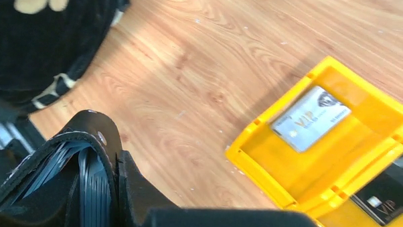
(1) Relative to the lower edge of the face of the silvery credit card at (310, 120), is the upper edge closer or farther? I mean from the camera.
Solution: Farther
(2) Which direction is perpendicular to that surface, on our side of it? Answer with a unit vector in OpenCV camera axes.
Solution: (-0.05, -0.23, -0.97)
